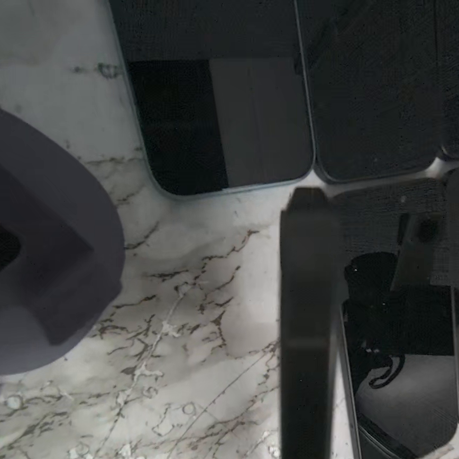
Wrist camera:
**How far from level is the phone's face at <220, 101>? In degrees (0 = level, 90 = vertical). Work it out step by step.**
Normal (right, down, forward): (0.23, -0.04, -0.97)
Up: (0.23, -0.07, -0.97)
Result: 2 degrees

